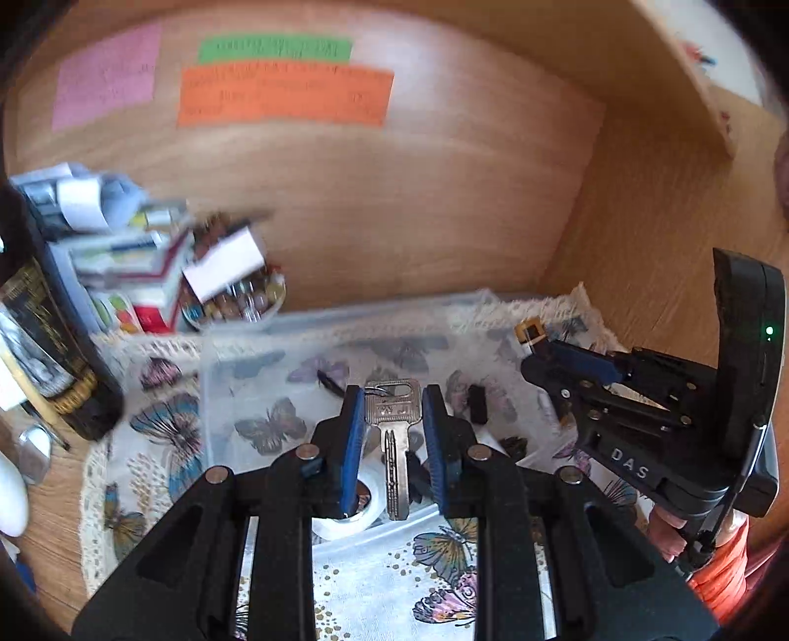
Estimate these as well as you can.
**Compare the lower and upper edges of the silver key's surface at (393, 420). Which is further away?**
The upper edge.

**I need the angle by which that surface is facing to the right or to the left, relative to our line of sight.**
1° to the right.

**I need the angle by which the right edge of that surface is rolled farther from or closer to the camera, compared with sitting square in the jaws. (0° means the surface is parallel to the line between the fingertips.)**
1° farther from the camera.

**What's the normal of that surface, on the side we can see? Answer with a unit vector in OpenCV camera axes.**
x=0.03, y=-0.51, z=-0.86

